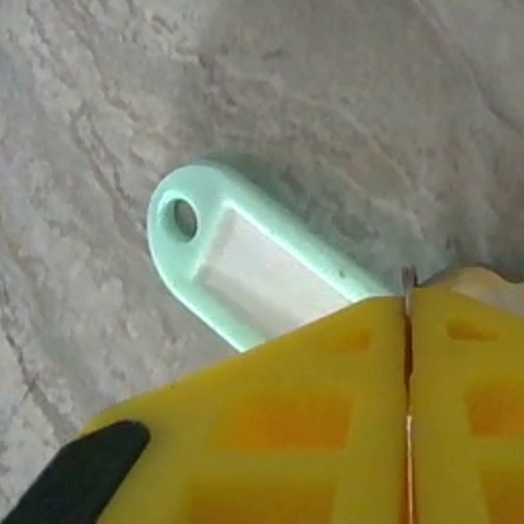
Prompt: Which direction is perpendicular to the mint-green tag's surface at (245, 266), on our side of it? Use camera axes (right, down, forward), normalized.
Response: (-0.37, 0.35, -0.86)

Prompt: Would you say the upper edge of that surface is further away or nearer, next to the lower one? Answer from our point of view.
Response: Nearer.

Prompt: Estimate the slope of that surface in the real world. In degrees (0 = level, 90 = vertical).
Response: 4°.

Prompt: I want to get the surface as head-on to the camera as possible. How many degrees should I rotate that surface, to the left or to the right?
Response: Turn it 24° right.

